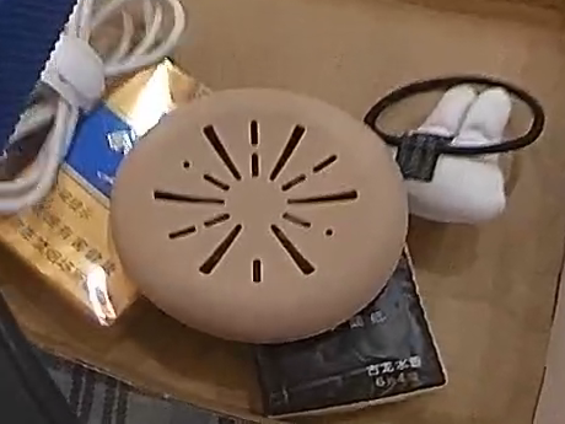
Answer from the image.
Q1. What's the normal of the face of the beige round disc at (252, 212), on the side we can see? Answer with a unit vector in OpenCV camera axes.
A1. (-0.05, -0.35, -0.94)

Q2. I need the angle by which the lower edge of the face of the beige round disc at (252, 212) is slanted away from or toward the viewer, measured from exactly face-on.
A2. 20° toward the viewer.

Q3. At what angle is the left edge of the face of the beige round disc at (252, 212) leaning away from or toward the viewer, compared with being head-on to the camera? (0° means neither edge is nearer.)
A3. 5° away from the viewer.

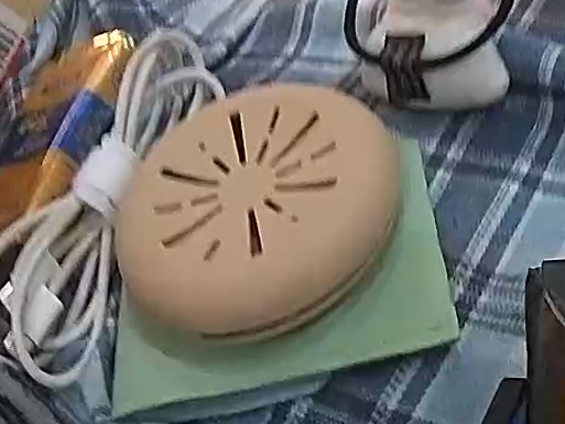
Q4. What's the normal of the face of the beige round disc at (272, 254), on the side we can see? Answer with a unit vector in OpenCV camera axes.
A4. (-0.29, -0.65, -0.70)

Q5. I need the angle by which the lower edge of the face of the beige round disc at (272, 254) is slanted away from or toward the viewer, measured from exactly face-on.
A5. 39° toward the viewer.

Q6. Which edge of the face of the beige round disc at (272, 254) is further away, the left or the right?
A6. The left edge.

